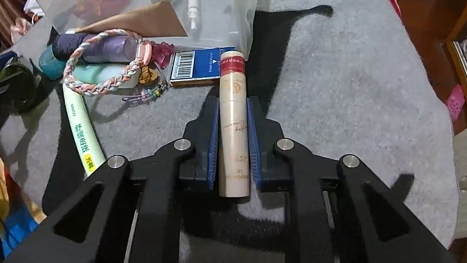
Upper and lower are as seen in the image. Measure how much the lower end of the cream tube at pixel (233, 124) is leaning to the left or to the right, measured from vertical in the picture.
right by 1°
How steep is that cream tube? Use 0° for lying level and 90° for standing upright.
10°
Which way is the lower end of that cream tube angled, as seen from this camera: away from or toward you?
toward
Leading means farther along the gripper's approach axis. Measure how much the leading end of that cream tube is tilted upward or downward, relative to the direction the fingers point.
up by 42°
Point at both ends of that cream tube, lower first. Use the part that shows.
(234, 197) and (232, 51)
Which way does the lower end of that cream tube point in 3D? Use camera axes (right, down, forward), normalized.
[0.01, 0.98, -0.20]
